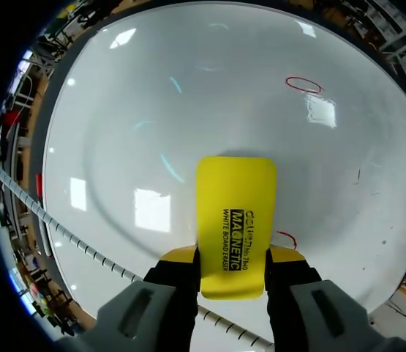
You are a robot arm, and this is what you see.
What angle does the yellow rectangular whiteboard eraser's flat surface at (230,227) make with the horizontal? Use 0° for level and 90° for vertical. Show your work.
Normal (right, down, forward): [-0.14, -0.06, -0.99]
Up: [-0.13, 0.00, -0.99]
Result: 3 deg
